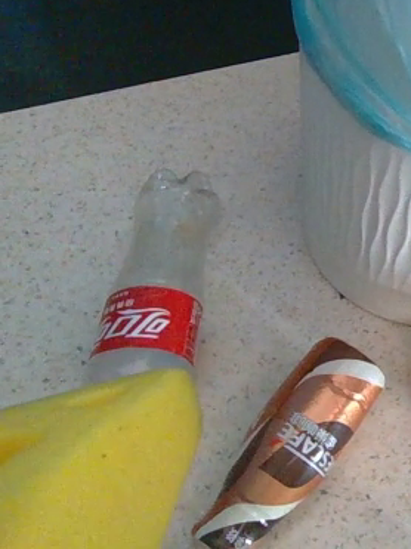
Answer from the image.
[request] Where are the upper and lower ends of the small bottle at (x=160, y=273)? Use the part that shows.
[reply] (x=184, y=168) and (x=135, y=386)
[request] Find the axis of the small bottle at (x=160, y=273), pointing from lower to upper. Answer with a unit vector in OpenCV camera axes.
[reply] [0.09, -0.78, 0.61]
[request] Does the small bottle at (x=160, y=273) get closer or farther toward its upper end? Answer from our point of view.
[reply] farther
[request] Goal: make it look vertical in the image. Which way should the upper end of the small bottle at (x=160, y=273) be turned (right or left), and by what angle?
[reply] turn it 13 degrees left
